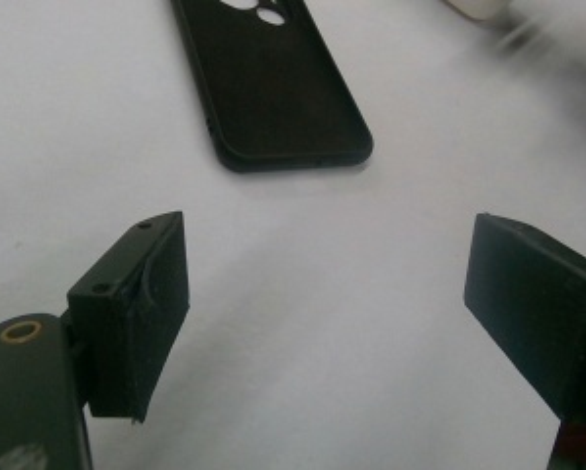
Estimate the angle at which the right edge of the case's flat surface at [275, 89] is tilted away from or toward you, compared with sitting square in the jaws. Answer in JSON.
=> {"direction": "away", "degrees": 16}
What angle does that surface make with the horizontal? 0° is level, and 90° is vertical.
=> 2 degrees
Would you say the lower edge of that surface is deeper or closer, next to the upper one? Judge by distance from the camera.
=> closer
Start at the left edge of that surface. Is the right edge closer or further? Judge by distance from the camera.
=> further
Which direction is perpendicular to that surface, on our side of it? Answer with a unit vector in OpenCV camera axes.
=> x=0.29, y=-0.51, z=-0.81
